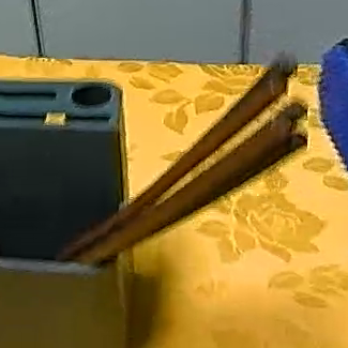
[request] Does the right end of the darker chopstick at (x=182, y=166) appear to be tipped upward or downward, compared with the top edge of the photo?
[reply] Up
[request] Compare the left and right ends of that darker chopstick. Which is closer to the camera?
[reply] Right
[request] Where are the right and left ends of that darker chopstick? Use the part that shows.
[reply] (x=297, y=63) and (x=61, y=261)
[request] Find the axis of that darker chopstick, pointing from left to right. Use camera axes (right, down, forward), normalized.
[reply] [0.56, -0.48, -0.68]
